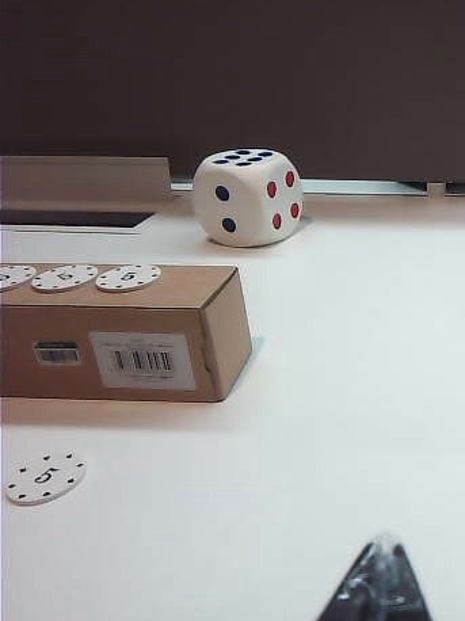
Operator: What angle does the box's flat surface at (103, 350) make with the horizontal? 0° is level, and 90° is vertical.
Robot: 87°
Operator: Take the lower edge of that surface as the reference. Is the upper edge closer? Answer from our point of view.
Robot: yes
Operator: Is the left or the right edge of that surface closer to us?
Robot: the right edge
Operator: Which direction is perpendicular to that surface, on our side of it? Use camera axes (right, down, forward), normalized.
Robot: (-0.34, 0.42, -0.84)
